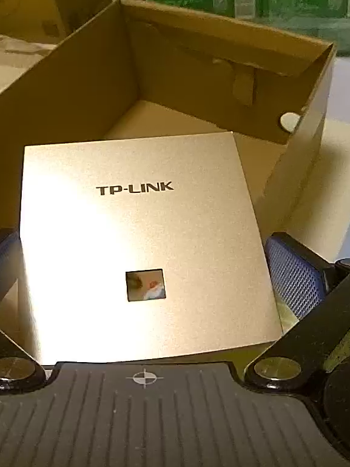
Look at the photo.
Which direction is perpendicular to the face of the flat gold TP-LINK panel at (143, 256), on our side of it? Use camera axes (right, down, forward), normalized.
x=0.07, y=-0.46, z=-0.89
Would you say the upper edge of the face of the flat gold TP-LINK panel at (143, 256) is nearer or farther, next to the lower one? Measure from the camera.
farther
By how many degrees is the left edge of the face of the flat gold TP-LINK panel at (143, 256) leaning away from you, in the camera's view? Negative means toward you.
-1
